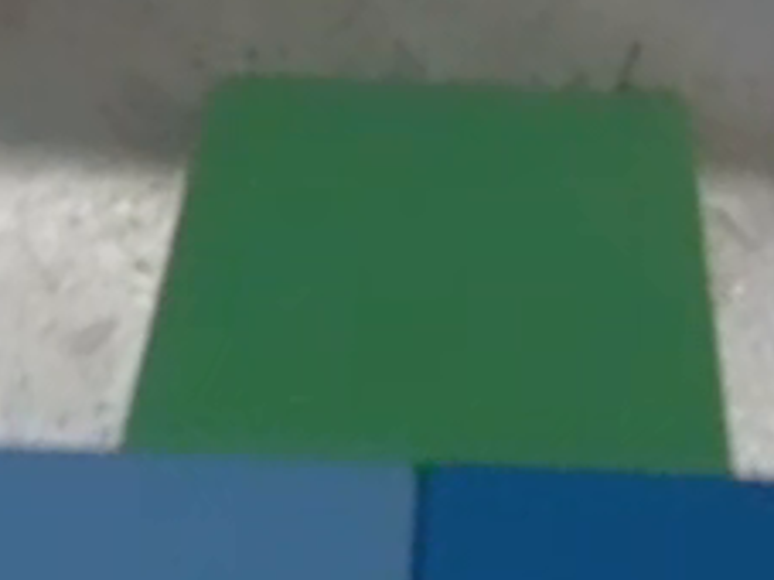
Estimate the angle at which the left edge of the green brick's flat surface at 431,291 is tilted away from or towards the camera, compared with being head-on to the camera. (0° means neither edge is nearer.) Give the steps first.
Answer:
Normal (right, down, forward): (0.04, -0.76, -0.65)
Result: 4° towards the camera.
